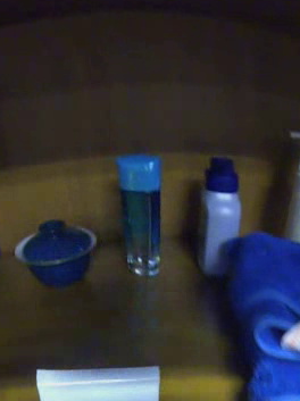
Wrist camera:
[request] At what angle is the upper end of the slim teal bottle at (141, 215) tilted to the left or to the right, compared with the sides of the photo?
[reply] Left by 3 deg
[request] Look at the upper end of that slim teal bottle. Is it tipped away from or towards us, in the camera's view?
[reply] Towards
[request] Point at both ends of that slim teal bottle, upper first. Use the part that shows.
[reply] (138, 155) and (144, 276)
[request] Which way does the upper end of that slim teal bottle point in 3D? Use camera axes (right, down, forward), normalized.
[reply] (-0.02, -0.89, -0.46)
